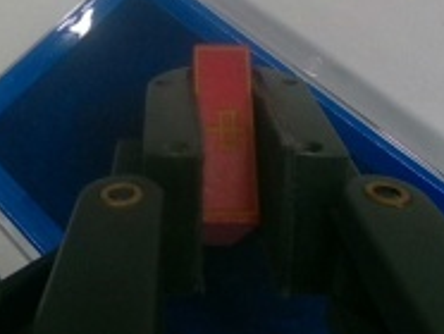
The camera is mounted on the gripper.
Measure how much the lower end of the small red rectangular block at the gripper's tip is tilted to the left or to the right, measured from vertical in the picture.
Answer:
4 degrees to the right
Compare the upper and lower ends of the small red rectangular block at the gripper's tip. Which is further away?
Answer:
the upper end
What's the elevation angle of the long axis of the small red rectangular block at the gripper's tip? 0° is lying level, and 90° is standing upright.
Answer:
1 degree
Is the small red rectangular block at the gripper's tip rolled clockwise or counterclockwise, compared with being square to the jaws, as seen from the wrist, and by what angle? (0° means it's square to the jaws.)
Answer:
2 degrees counterclockwise
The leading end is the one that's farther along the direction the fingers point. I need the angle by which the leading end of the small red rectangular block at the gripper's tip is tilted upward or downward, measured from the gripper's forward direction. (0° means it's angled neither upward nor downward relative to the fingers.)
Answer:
47 degrees upward
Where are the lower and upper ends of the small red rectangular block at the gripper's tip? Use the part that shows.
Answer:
<235, 244> and <222, 44>
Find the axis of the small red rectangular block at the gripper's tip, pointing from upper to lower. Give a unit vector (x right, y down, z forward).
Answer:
(0.05, 0.96, -0.28)
